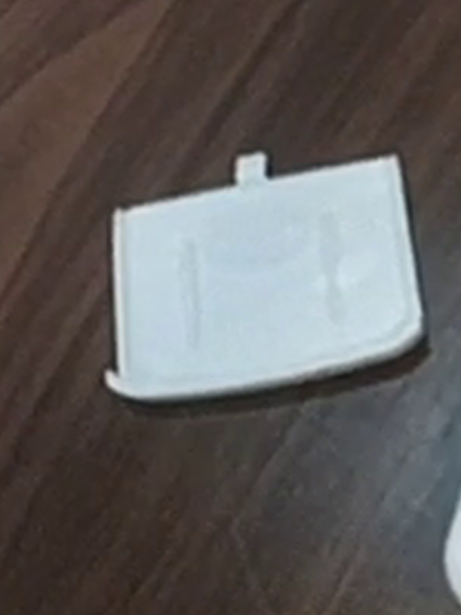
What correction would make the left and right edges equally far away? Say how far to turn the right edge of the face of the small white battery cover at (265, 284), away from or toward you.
Turn it 19° away from me.

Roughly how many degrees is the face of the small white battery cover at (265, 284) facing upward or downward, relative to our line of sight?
24° upward.

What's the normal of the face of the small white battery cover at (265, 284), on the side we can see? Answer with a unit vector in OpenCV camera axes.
(-0.32, -0.36, -0.87)

